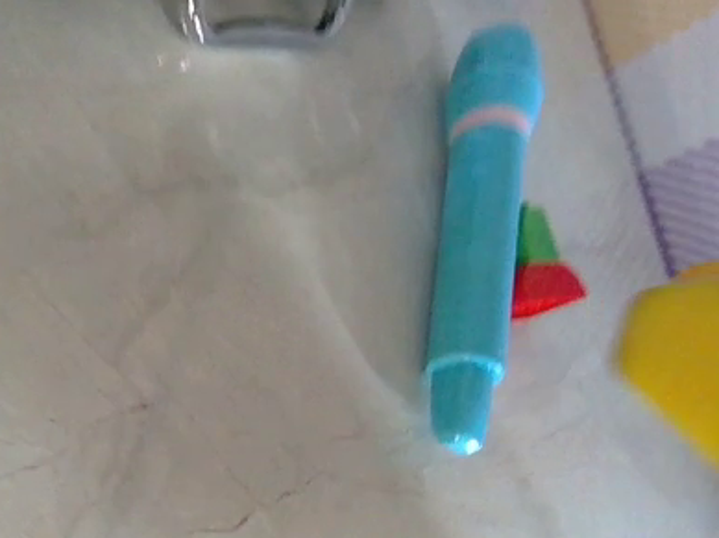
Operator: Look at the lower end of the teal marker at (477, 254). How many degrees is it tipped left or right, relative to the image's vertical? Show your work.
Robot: Ends: lower (454, 453); upper (503, 25)
Result: 7 degrees left.
